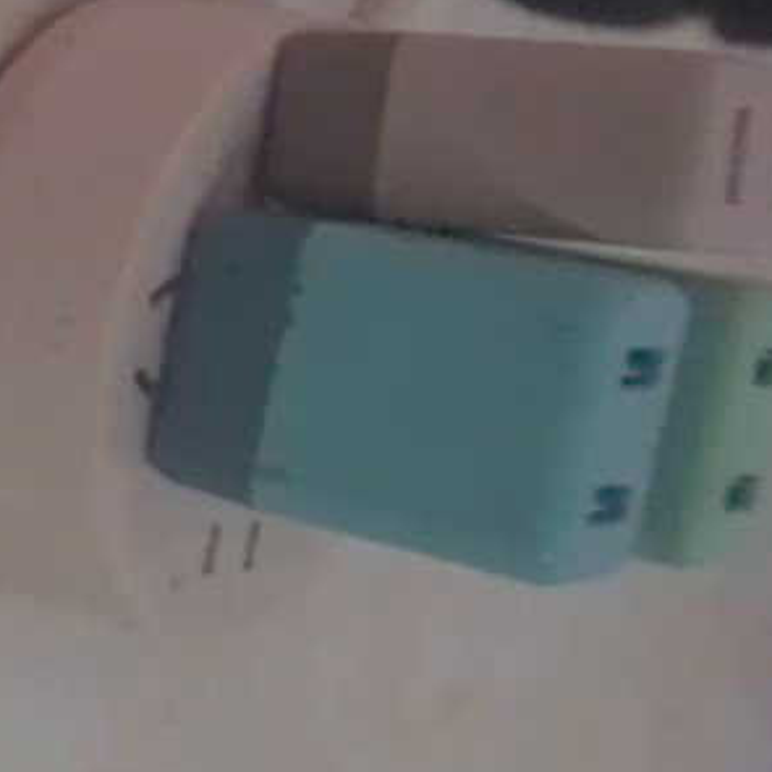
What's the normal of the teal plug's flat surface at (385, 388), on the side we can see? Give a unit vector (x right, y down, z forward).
(-0.31, 0.04, -0.95)
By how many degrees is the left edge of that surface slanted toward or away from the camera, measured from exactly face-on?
18° away
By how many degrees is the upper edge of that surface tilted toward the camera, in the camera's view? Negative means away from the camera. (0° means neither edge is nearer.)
2
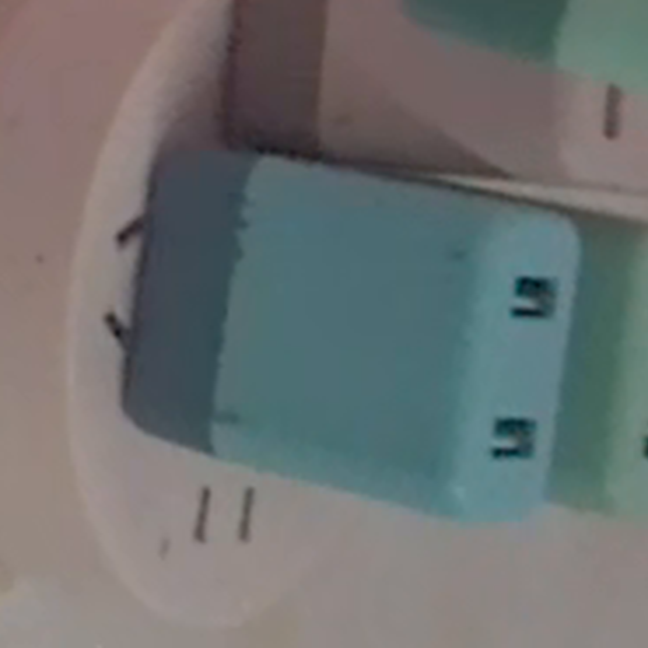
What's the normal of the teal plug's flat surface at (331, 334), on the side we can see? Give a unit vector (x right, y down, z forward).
(-0.42, 0.00, -0.91)
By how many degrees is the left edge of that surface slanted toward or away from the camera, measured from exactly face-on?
25° away
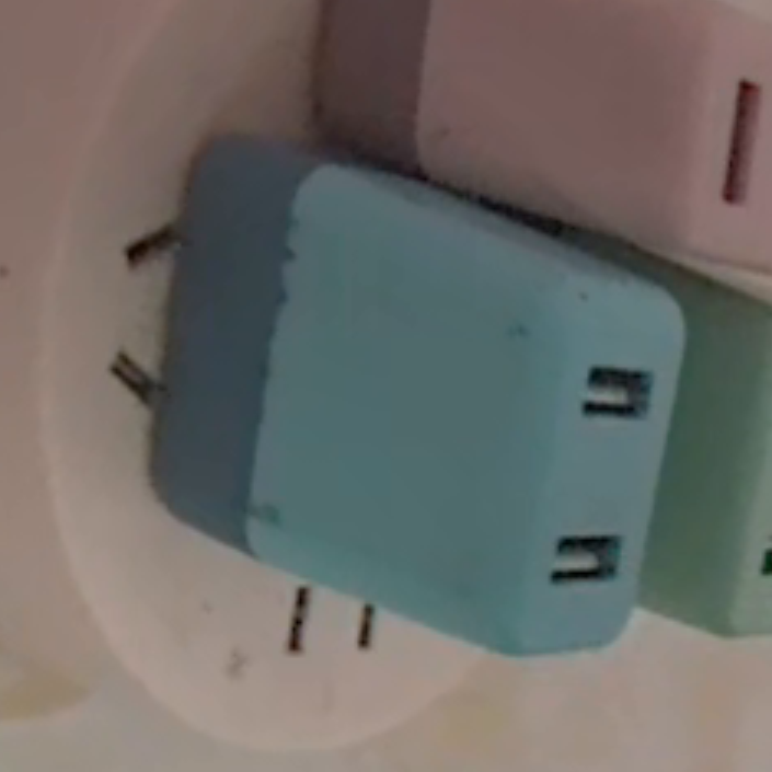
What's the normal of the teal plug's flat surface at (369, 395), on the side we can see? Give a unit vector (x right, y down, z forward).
(-0.60, -0.01, -0.80)
